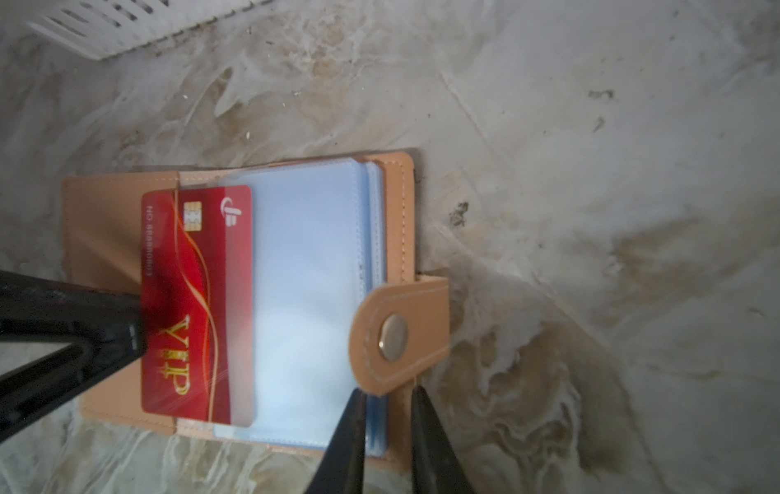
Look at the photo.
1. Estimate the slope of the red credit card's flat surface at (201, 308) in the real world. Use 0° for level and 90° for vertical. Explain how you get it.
Normal (right, down, forward): (-0.21, 0.00, -0.98)
Up: (-0.22, -0.06, -0.97)
Result: 3°
